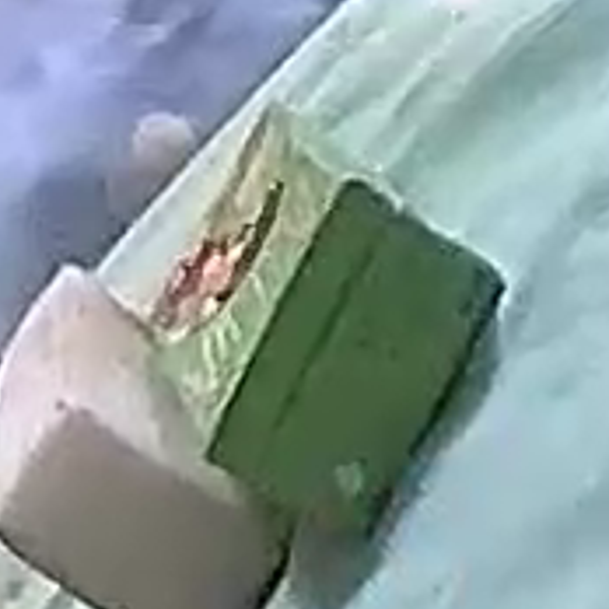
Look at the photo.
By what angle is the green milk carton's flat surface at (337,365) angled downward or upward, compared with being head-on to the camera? down by 13°
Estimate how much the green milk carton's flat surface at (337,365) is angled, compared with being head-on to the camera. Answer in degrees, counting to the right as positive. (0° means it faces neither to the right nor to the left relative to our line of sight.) 10
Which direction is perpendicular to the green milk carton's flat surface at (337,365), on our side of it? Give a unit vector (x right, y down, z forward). [0.15, 0.19, -0.97]
